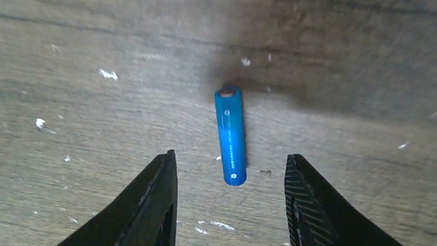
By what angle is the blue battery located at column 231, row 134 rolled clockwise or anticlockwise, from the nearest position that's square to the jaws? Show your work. Ends: upper column 227, row 86; lower column 235, row 185
Axis, lower to upper (right, down, forward): x=-0.08, y=-0.82, z=-0.56
Fingers: x=0.07, y=-0.59, z=0.81
Result: Anticlockwise by 3°
